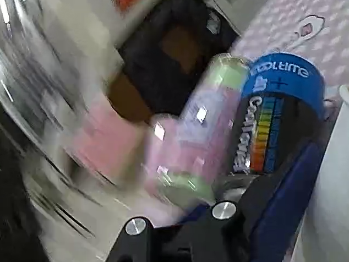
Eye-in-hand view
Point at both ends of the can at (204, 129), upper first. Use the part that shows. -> (236, 54) and (179, 206)
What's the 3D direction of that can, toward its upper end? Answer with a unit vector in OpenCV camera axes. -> [0.39, -0.80, 0.45]
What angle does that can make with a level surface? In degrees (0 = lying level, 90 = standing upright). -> 2 deg.
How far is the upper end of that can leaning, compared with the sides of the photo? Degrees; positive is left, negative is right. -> -20
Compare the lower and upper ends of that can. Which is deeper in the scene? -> Upper.
